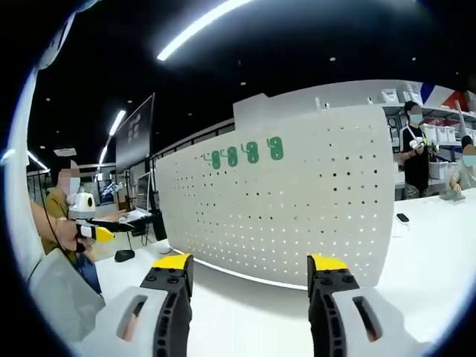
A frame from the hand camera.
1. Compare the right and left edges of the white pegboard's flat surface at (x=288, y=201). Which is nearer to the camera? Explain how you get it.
Normal (right, down, forward): (-0.57, 0.08, -0.82)
Result: The right edge
